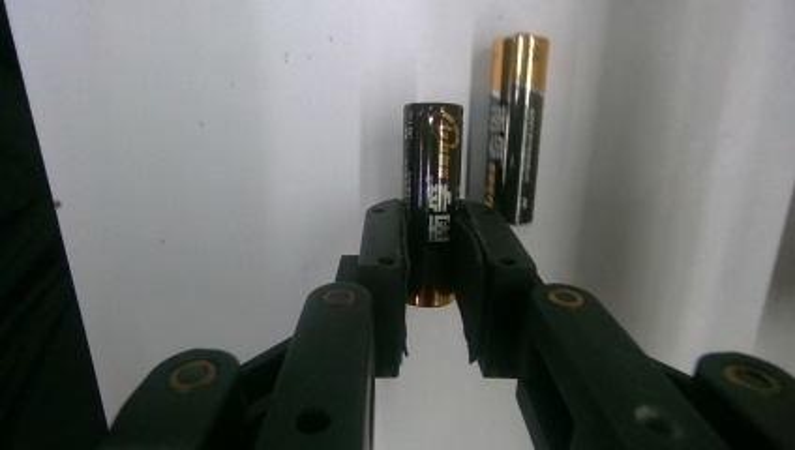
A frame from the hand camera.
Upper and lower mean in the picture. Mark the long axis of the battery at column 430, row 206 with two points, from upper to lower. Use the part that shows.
column 431, row 103 and column 429, row 306

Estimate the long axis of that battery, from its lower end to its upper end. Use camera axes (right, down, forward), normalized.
x=-0.01, y=-0.97, z=-0.23

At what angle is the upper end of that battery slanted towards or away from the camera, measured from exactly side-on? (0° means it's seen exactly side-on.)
towards by 11°

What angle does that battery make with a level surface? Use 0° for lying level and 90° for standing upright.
1°

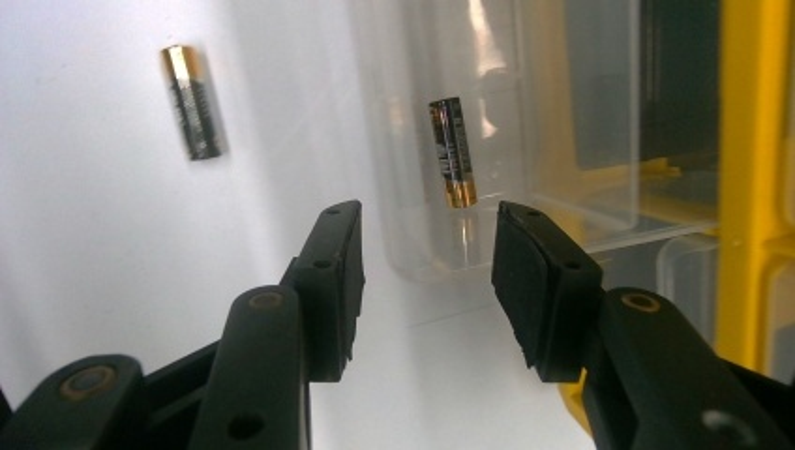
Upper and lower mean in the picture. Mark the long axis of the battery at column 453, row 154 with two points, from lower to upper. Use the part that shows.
column 463, row 207 and column 444, row 99

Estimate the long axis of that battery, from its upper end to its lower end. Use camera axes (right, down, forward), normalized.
x=0.22, y=0.91, z=0.34

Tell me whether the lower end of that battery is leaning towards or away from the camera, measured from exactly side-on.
away

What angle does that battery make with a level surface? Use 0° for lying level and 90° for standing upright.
4°

